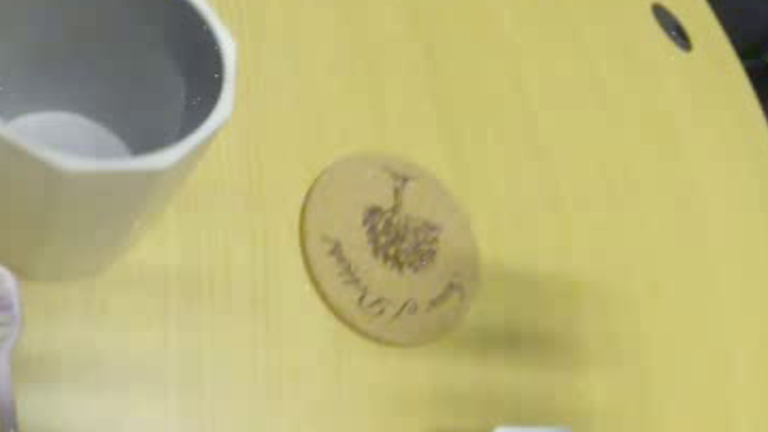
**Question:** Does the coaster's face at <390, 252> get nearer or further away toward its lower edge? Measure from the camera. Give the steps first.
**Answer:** Normal (right, down, forward): (0.53, -0.38, -0.76)
Result: Nearer.

